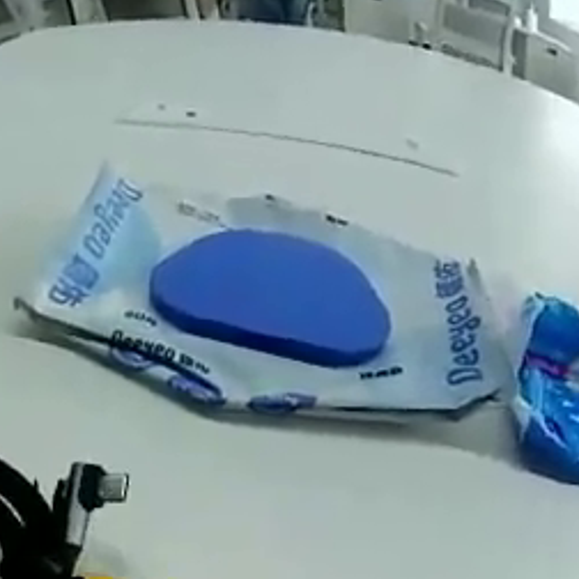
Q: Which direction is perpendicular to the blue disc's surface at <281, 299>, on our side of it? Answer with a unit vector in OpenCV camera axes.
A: (0.14, -0.74, -0.66)
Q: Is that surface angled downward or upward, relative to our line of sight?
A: upward
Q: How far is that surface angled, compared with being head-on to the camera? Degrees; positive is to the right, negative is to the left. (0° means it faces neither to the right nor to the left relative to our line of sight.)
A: 11
